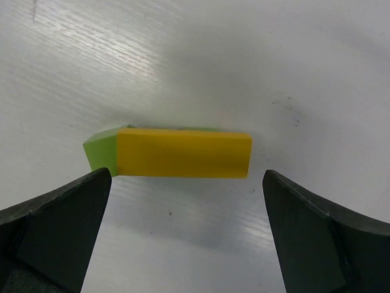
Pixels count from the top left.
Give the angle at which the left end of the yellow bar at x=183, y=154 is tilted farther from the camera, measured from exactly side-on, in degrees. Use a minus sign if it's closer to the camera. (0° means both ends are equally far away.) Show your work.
Ends: left x=115, y=151; right x=250, y=157
Axis, right to left (right, down, forward): (-1.00, -0.05, -0.08)
Result: -2

